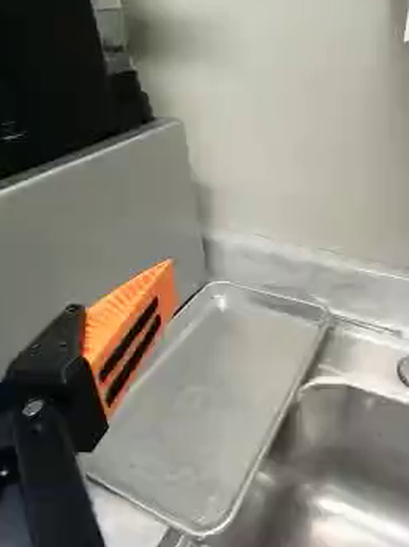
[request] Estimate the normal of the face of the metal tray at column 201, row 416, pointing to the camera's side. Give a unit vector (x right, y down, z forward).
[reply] (-0.17, -0.80, -0.58)
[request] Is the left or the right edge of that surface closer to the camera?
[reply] Right.
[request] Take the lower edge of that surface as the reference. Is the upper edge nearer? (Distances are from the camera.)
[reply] No.
